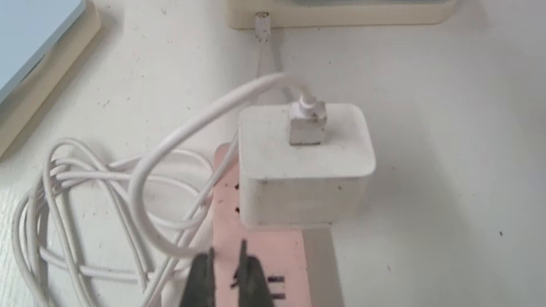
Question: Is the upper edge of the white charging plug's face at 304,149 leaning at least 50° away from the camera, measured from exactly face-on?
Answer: Nope

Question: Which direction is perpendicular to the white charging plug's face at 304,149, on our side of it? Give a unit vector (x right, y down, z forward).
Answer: x=0.06, y=-0.45, z=-0.89

